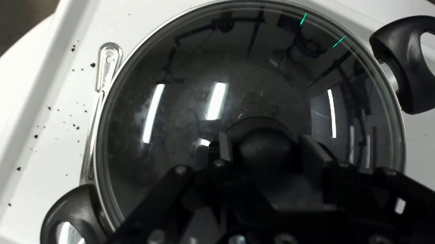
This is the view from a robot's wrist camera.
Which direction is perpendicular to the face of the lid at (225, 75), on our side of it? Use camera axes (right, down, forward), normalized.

[0.01, -0.04, -1.00]

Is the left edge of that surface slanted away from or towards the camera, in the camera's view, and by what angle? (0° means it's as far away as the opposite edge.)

3 deg towards.

